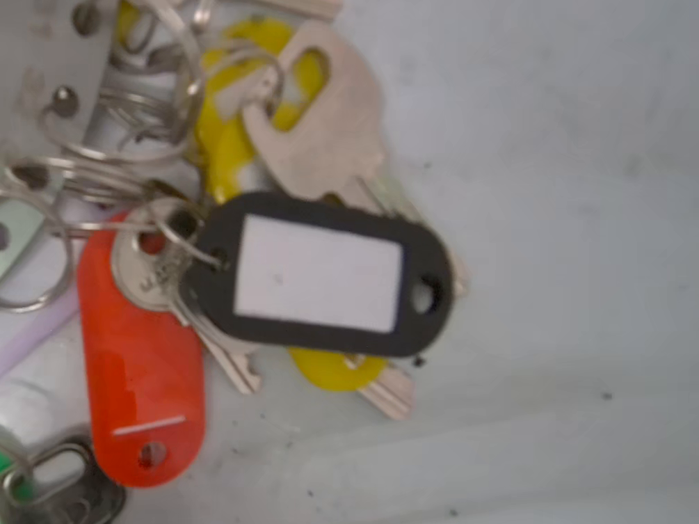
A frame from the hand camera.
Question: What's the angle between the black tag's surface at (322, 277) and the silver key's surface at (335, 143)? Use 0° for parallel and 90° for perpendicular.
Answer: 7°.

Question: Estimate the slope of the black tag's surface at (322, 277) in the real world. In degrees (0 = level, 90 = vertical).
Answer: 13°.

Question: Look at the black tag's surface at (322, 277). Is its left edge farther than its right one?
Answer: Nope.

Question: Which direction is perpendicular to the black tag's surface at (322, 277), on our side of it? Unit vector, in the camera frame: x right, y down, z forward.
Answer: x=0.57, y=-0.03, z=-0.82

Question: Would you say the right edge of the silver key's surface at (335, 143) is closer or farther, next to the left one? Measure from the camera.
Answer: Farther.

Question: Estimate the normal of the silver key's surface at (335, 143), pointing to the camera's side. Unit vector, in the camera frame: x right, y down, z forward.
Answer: x=0.67, y=-0.01, z=-0.74

